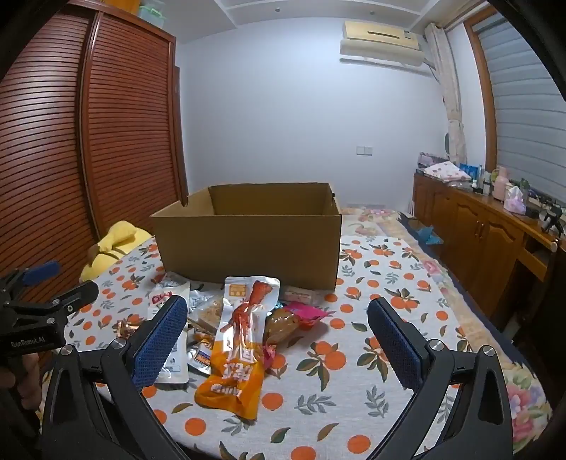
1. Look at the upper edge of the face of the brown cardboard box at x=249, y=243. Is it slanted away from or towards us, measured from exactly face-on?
towards
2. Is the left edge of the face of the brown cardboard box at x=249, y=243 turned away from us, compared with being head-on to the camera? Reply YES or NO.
YES
